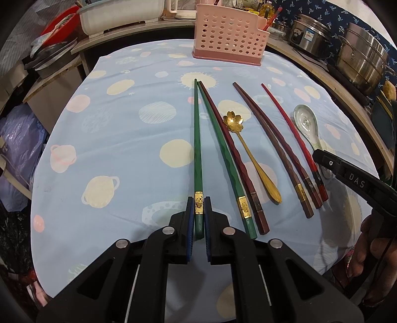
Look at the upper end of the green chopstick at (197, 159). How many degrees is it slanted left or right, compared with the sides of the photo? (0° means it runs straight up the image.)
Left by 2 degrees

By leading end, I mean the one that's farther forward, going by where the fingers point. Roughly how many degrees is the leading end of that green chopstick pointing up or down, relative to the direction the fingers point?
Up by 42 degrees

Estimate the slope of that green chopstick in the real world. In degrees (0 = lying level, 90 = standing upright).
1 degree

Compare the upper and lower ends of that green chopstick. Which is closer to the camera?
The lower end

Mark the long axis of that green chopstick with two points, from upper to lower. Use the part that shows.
(195, 79) and (200, 239)

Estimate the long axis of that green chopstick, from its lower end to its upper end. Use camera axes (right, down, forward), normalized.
[-0.03, -0.84, 0.54]

